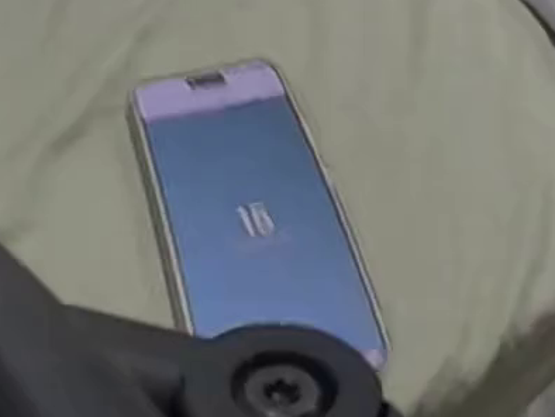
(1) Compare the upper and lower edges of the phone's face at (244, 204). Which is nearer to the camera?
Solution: Lower
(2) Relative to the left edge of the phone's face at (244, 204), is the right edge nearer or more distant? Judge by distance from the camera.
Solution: More distant
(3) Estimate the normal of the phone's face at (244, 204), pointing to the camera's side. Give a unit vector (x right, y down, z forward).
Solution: (0.29, -0.53, -0.80)
